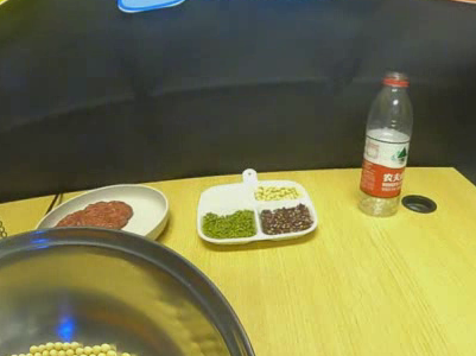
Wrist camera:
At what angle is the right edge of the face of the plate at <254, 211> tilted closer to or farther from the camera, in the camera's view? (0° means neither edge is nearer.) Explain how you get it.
Normal (right, down, forward): (-0.07, -0.88, -0.46)
Result: Closer by 5°
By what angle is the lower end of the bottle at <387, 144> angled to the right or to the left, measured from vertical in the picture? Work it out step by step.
Ends: lower <375, 215>; upper <396, 72>
Result: Left by 8°
